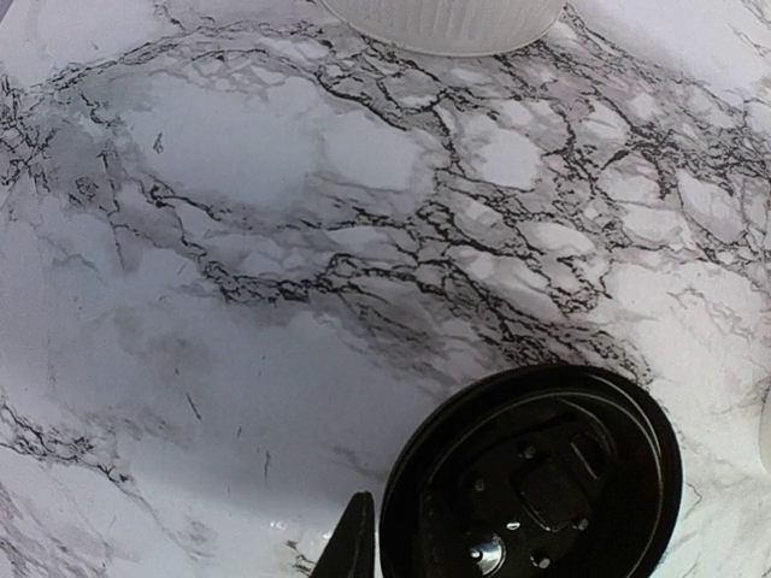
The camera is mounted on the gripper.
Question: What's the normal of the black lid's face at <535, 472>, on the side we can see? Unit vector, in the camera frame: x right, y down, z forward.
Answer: x=-0.03, y=-0.02, z=-1.00

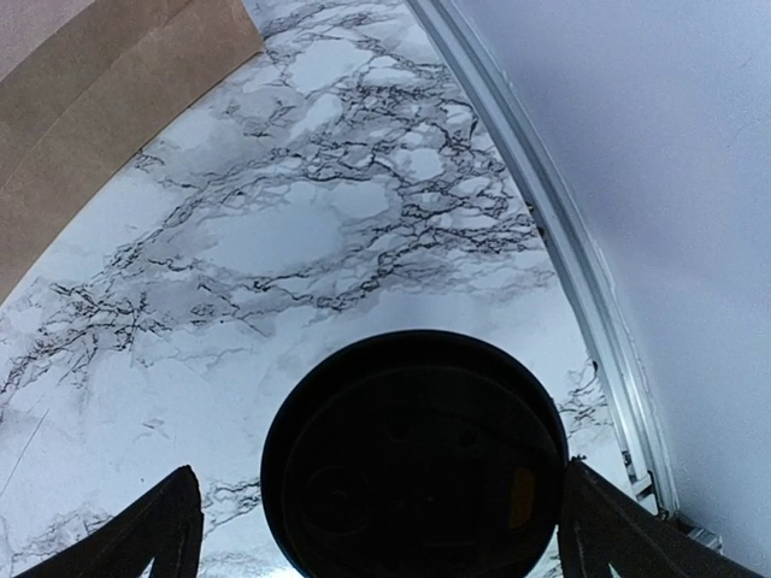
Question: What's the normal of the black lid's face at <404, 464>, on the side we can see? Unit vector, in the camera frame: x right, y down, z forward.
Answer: x=-0.10, y=-0.20, z=-0.97

